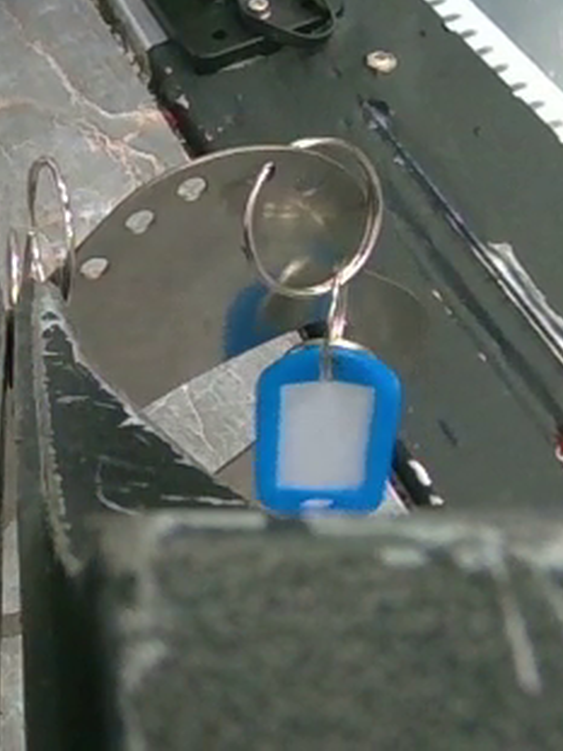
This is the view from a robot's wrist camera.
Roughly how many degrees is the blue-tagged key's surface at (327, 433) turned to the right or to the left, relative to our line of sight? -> 10° right.
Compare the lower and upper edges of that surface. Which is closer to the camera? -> Upper.
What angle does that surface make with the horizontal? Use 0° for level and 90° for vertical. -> 66°.
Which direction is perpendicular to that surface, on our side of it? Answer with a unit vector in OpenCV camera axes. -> x=0.10, y=0.60, z=-0.80
